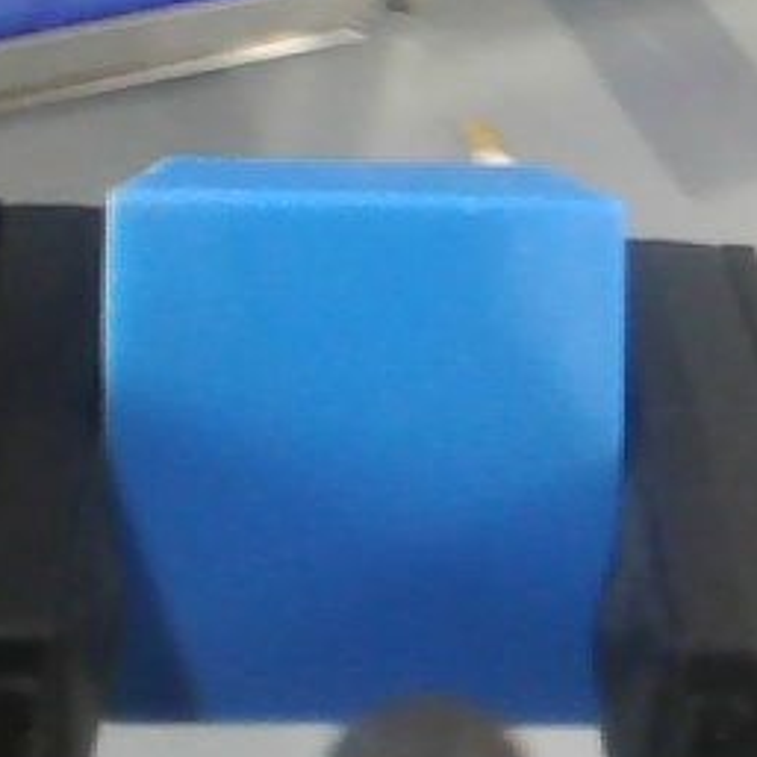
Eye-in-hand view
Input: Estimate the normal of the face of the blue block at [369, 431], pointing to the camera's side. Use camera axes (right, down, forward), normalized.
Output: (0.06, 0.32, -0.95)
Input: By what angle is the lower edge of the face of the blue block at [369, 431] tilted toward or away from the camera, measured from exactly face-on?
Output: 21° away
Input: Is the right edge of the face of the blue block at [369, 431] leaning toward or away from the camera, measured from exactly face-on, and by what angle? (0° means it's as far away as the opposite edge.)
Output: 3° away
